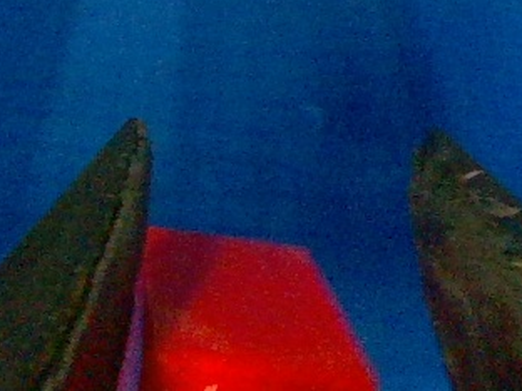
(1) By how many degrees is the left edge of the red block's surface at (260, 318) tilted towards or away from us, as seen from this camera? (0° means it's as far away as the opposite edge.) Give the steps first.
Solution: Normal (right, down, forward): x=0.03, y=-0.79, z=-0.61
Result: towards us by 3°
